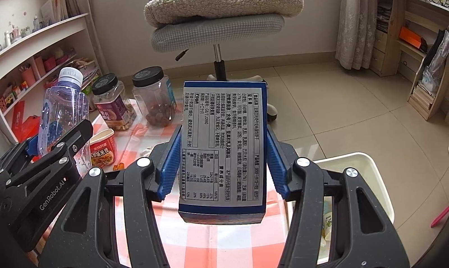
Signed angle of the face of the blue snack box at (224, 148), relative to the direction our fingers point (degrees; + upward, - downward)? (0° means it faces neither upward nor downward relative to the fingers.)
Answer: 37
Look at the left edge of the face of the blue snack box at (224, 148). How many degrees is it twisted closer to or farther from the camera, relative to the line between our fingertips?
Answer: 1° farther
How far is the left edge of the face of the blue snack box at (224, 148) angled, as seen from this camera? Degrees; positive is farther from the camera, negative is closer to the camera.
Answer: 1
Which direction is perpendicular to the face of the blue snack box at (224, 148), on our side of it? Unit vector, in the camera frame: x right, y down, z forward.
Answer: (-0.02, -0.11, -0.99)
